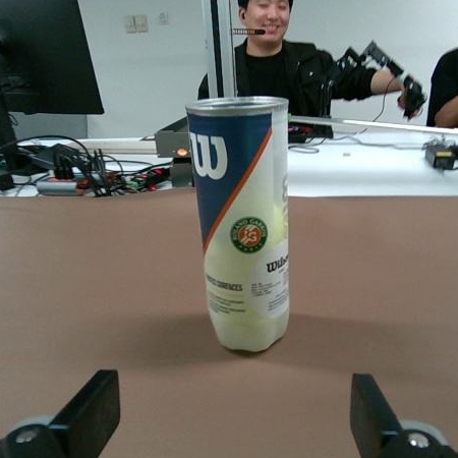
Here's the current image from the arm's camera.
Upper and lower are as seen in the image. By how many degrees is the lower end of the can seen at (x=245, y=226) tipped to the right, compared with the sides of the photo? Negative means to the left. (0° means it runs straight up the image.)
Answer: 4
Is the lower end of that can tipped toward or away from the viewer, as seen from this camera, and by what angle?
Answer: 26 degrees away.
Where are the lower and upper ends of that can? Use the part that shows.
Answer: (x=253, y=351) and (x=236, y=97)
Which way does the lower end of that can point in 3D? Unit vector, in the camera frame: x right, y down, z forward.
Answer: (0.08, 0.91, 0.40)
